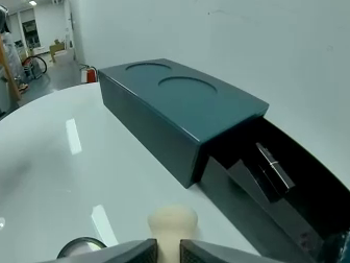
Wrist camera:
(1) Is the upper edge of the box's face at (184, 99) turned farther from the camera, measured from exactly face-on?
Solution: Yes
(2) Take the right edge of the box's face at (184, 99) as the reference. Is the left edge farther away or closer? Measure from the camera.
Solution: Closer
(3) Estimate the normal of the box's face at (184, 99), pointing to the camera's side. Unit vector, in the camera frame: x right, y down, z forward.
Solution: (0.08, -0.79, -0.61)
